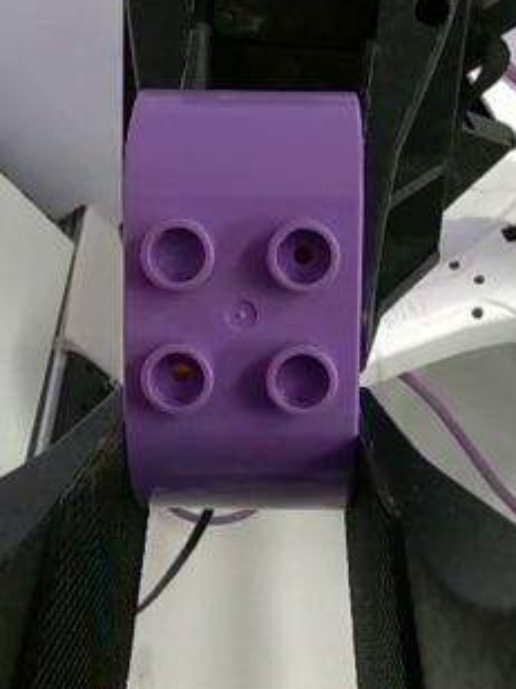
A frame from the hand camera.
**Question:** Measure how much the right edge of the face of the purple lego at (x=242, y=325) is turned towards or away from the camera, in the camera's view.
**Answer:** 4 deg towards

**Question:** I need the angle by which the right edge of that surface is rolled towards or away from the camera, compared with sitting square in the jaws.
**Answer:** 1 deg towards

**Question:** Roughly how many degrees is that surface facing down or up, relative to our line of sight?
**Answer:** 6 deg down

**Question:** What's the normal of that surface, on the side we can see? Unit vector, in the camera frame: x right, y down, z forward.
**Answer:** [-0.05, 0.13, -0.99]

